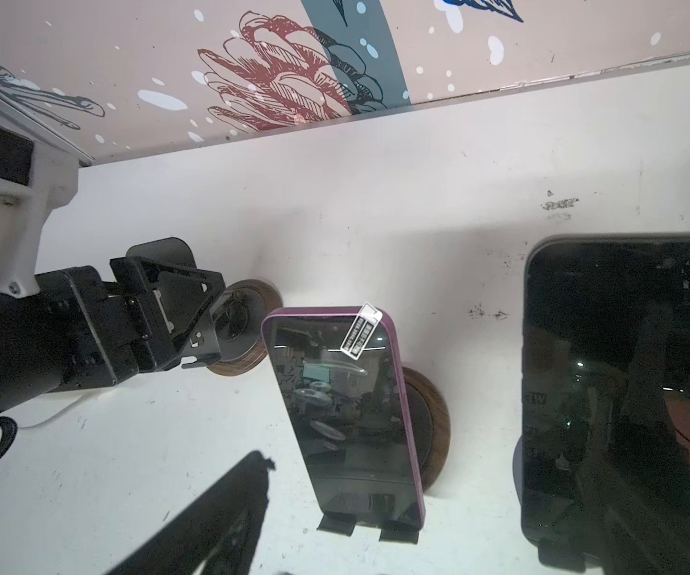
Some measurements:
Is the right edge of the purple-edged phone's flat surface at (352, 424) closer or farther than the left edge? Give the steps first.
Normal (right, down, forward): x=-0.42, y=0.40, z=-0.82
Result: Closer.
